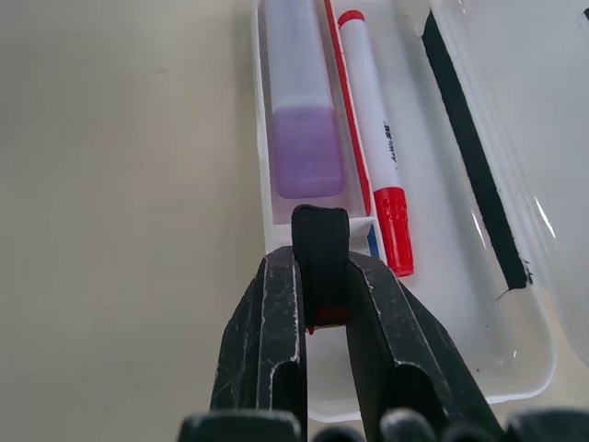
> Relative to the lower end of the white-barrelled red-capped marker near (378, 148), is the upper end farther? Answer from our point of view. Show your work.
Ends: upper (347, 10); lower (407, 275)
Axis, lower to upper (right, down, forward): (-0.09, -0.91, 0.41)
Result: yes
